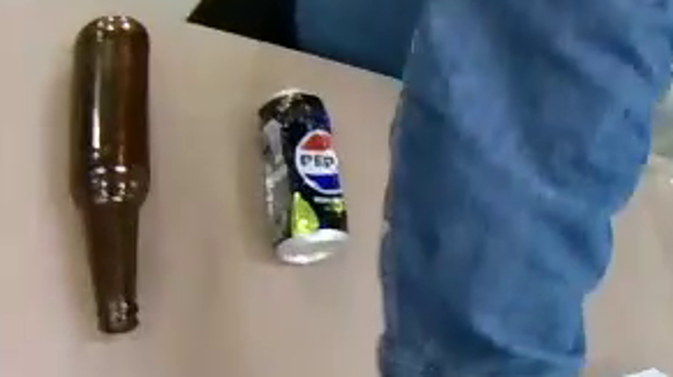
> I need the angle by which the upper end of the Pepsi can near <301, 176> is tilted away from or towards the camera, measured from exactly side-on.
22° away.
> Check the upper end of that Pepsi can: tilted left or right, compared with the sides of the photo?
Left.
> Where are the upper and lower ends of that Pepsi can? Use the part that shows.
<289, 90> and <317, 263>
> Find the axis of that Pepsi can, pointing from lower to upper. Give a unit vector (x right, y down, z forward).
x=-0.18, y=-0.92, z=0.35
